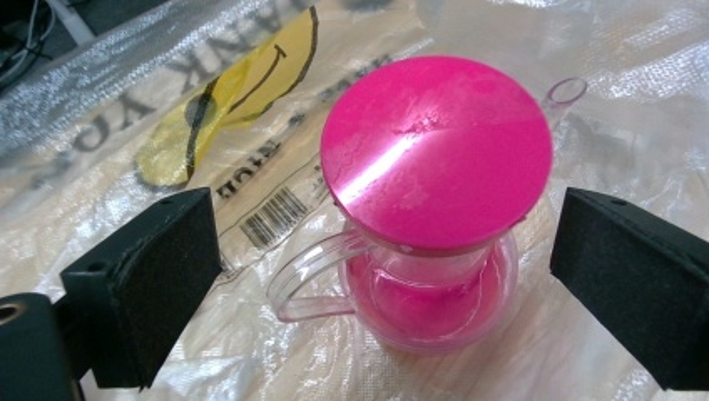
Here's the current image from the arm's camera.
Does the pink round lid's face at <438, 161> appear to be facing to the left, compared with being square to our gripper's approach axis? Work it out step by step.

Normal (right, down, forward): (-0.17, -0.38, -0.91)
Fingers: (0.00, -0.30, 0.95)
Result: yes

